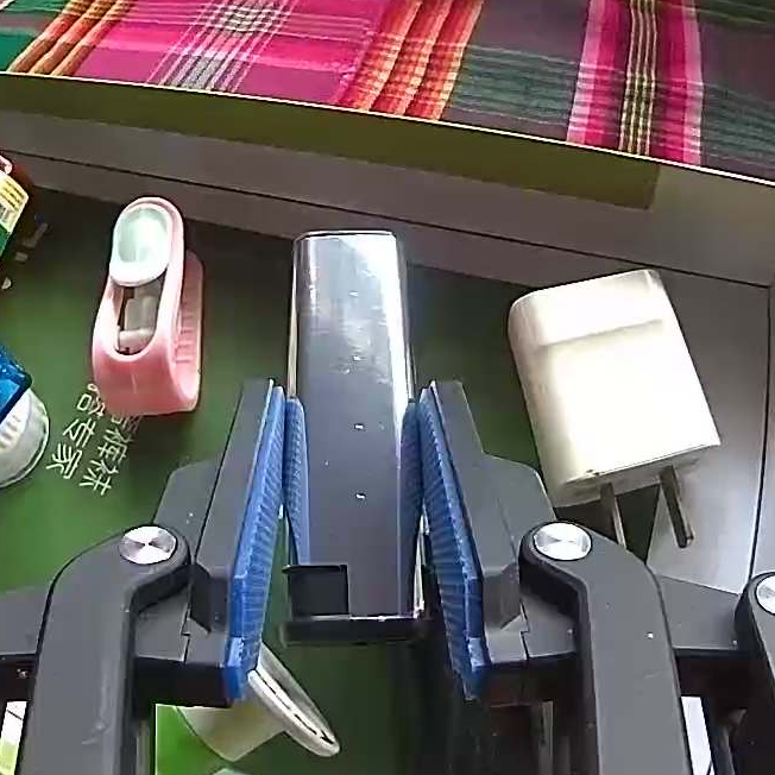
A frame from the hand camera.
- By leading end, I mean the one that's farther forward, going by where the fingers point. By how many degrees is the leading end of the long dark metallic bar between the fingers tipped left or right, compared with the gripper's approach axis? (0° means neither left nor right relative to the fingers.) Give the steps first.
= Ends: upper (348, 232); lower (357, 642)
Axis, lower to upper (right, down, forward): (-0.05, -0.90, 0.43)
Fingers: (-0.06, -0.47, 0.88)
Result: 1 degree left
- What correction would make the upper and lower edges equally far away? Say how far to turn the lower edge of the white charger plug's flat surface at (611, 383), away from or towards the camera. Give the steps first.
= Normal (right, down, forward): (-0.07, -0.38, -0.92)
Result: Turn it 23 degrees away from the camera
